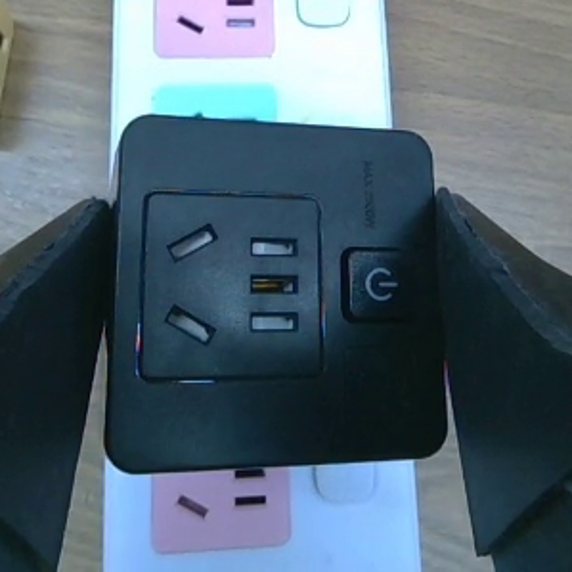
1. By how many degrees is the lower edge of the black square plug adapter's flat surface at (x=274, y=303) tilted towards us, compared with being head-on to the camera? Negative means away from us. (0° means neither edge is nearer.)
3
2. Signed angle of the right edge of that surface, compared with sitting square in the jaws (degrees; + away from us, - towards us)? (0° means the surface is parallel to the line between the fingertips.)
15
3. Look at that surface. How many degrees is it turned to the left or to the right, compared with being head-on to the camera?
12 degrees right.
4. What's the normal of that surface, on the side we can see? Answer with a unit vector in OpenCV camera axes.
x=0.22, y=-0.07, z=-0.97
